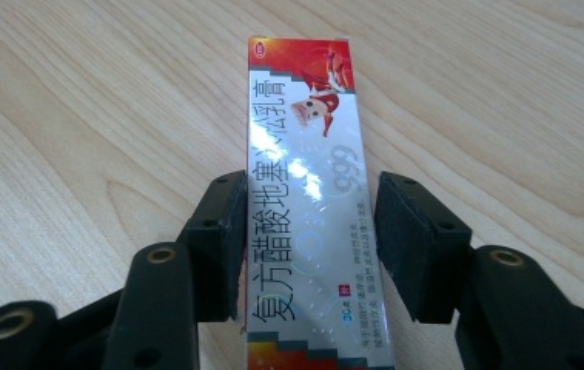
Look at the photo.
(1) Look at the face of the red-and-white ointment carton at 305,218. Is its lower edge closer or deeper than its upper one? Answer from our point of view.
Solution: Closer.
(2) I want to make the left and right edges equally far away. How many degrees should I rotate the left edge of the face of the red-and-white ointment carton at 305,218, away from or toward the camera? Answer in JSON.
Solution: {"turn": "away", "degrees": 8}
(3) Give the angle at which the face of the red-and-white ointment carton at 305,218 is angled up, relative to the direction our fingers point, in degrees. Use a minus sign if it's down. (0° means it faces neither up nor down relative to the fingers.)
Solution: 41
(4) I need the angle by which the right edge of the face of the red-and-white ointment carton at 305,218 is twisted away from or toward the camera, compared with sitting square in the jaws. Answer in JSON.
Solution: {"direction": "away", "degrees": 2}
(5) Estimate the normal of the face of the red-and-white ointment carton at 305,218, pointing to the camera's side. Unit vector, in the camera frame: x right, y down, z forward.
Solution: x=0.09, y=-0.39, z=-0.92
